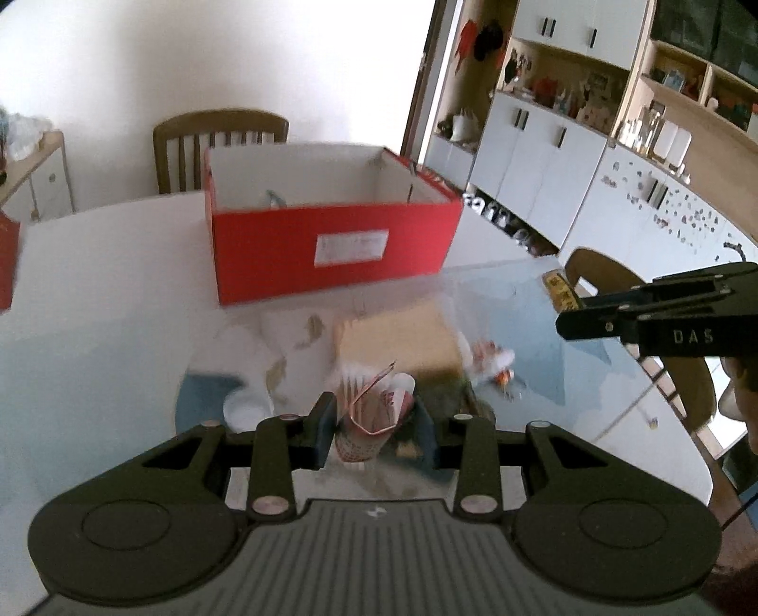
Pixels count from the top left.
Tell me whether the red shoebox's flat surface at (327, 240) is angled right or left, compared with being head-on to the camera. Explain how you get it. Normal (right, down, forward): [0.42, 0.69, -0.59]
Result: right
